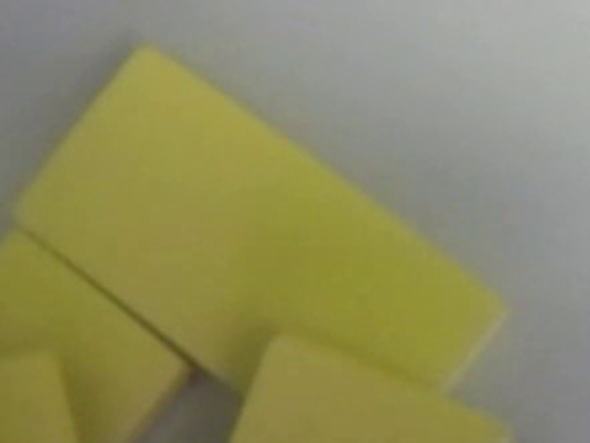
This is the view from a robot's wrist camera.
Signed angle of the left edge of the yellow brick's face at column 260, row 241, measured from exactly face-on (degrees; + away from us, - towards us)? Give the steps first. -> Normal (right, down, forward): (-0.07, -0.20, -0.98)
Result: 6
